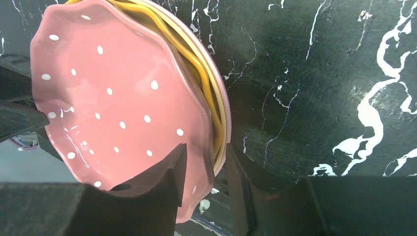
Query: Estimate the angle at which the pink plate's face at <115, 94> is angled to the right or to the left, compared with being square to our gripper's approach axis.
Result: Left by 29 deg.
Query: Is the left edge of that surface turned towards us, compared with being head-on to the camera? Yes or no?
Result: No.
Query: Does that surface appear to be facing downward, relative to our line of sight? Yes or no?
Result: Yes.
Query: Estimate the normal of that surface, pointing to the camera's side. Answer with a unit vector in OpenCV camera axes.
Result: [-0.44, 0.39, -0.81]
